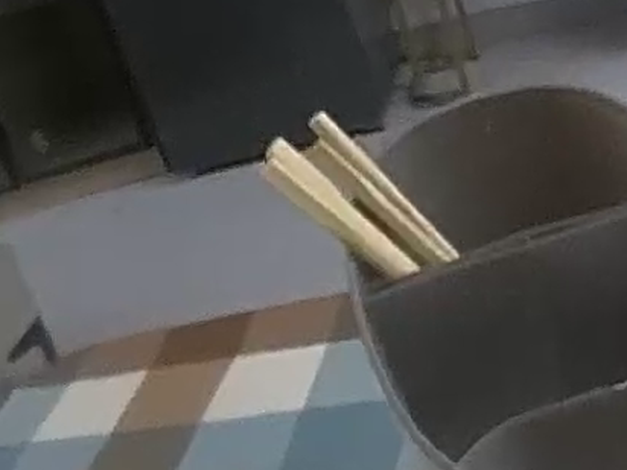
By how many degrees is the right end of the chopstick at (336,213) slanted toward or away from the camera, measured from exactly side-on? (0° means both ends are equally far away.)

16° away

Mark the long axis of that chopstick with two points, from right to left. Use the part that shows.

(408,278) and (264,150)

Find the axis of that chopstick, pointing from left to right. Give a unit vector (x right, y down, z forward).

[0.73, 0.63, 0.27]

